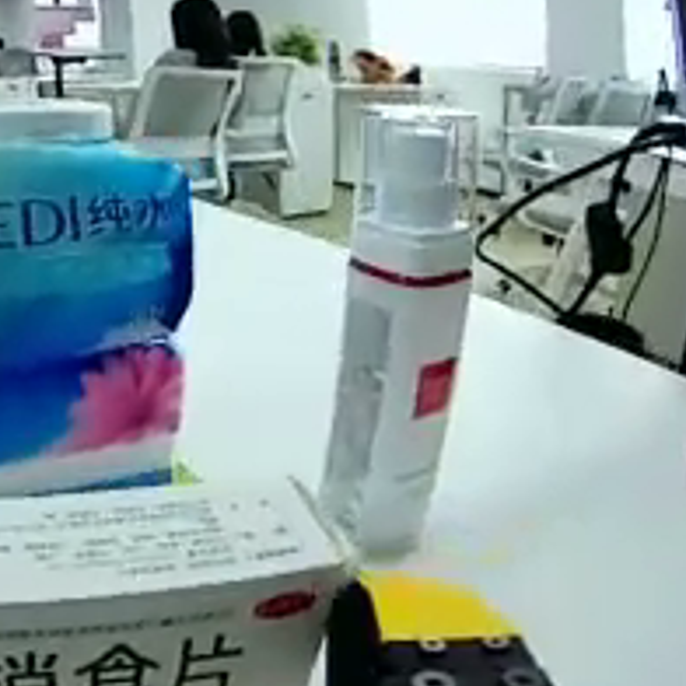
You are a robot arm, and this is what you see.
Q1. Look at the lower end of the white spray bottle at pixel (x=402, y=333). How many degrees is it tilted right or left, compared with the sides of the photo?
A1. 7° left

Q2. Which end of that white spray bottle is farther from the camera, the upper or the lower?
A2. the lower end

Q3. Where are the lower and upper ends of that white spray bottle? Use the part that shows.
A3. (x=360, y=557) and (x=414, y=106)

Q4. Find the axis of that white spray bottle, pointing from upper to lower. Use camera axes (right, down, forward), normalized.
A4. (-0.09, 0.95, 0.31)

